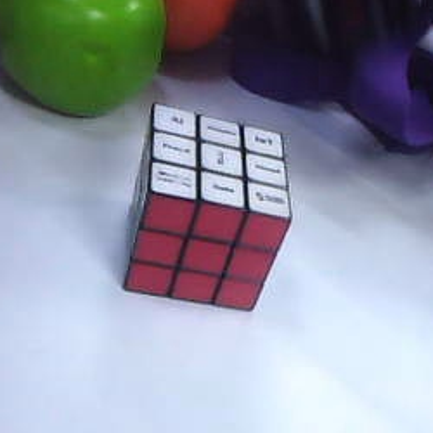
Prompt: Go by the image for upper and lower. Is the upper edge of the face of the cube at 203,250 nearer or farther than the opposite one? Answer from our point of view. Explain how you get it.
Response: Normal (right, down, forward): x=0.00, y=0.69, z=-0.72
Result: nearer

